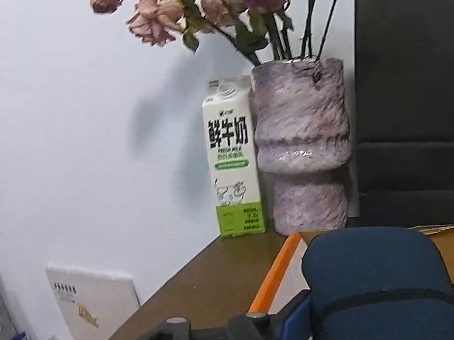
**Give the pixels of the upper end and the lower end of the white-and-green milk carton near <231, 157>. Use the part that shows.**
<223, 77> and <244, 236>

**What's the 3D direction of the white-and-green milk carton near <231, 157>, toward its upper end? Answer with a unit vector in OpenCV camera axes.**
(-0.15, -0.98, -0.13)

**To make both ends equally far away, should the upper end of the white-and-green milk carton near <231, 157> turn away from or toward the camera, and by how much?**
Turn it 6° away from the camera

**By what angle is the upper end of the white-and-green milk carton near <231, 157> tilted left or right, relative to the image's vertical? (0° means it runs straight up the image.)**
7° left

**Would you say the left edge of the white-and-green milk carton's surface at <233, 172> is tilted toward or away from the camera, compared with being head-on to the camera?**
Away

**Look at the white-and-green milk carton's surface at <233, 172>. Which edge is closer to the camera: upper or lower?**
Upper

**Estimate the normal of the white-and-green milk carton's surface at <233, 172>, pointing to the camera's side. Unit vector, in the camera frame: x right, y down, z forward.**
(-0.23, 0.18, -0.96)

